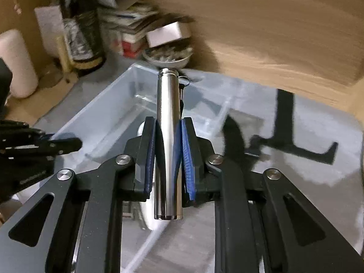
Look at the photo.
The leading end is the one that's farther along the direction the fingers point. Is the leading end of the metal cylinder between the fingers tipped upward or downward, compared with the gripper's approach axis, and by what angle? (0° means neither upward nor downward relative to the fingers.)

up by 41 deg

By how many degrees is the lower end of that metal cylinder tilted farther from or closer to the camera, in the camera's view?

closer by 16 deg

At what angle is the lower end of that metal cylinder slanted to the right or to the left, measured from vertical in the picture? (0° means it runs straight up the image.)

left by 1 deg

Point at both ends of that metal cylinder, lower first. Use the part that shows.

167,219 and 170,68

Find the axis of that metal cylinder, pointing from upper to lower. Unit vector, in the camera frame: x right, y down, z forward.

x=0.01, y=0.96, z=-0.28

